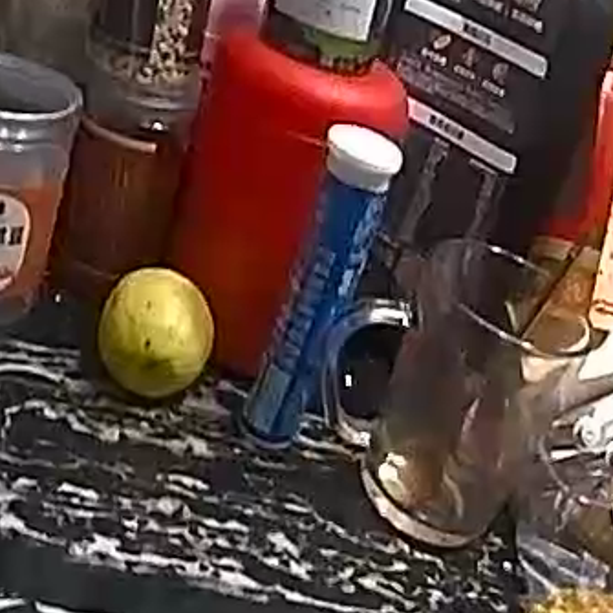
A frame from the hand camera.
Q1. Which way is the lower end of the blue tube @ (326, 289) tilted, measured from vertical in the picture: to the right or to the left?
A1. left

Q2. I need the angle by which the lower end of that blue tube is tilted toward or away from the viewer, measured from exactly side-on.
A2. away by 27 deg

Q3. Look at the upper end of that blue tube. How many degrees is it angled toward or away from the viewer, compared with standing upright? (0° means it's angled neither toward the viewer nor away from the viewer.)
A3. toward by 2 deg

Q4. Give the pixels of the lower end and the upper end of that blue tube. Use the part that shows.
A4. (270, 447) and (371, 129)

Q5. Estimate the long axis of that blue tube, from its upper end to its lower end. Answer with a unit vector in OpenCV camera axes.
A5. x=-0.30, y=0.84, z=0.46

